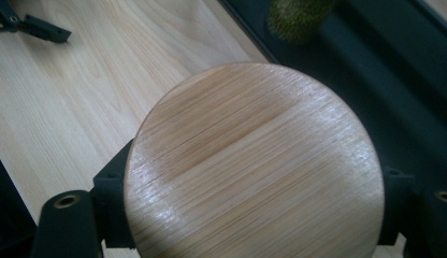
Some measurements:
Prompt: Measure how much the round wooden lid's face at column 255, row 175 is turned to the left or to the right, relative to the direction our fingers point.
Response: to the right by 1 degree

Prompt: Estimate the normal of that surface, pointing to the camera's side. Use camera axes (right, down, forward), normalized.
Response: [0.04, -0.12, -0.99]

